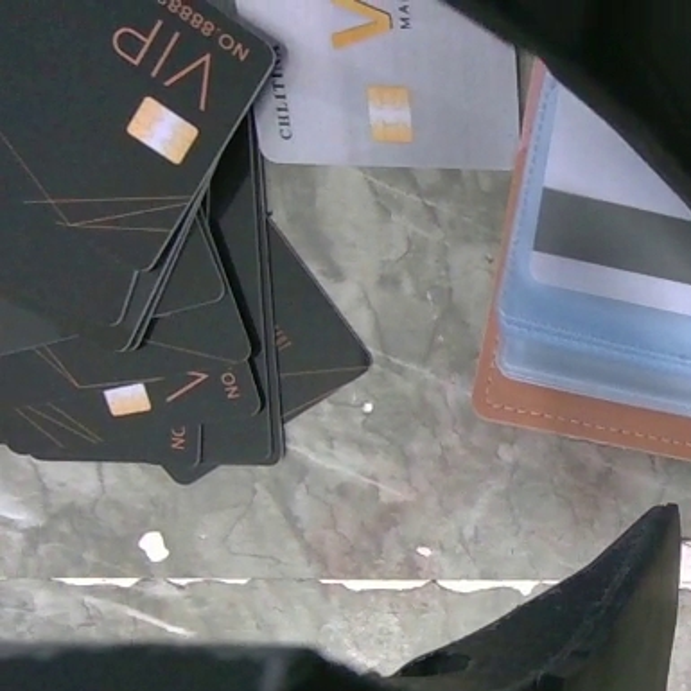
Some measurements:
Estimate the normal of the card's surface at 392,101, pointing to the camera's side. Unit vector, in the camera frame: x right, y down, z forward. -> [-0.37, 0.12, -0.92]
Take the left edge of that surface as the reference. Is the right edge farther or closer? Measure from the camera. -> closer
